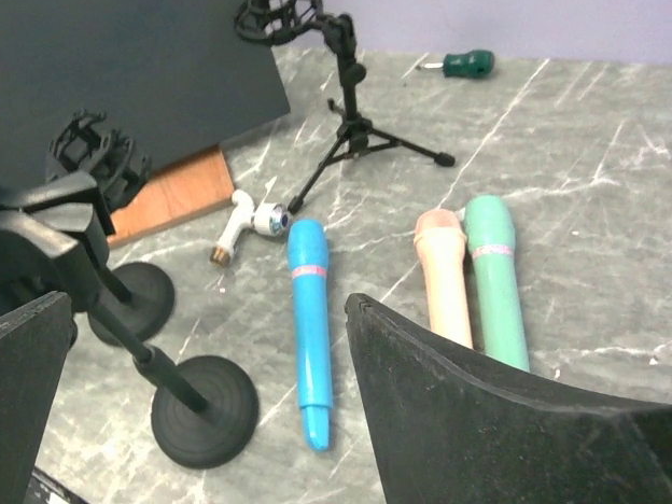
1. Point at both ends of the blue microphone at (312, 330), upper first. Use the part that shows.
(305, 219) and (319, 450)
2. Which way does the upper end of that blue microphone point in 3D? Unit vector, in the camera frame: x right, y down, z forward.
x=-0.08, y=-0.87, z=0.48
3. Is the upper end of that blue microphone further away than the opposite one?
yes
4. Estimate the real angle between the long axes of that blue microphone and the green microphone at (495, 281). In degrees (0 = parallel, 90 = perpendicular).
7 degrees
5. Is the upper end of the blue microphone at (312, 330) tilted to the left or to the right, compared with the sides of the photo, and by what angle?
3 degrees to the left
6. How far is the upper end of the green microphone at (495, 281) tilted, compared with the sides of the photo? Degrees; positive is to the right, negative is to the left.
-7
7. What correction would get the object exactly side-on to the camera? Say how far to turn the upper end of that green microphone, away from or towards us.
turn it 25 degrees towards us
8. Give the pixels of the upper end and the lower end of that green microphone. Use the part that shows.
(484, 195) and (507, 370)
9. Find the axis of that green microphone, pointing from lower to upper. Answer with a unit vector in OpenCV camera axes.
x=0.04, y=-0.88, z=0.46
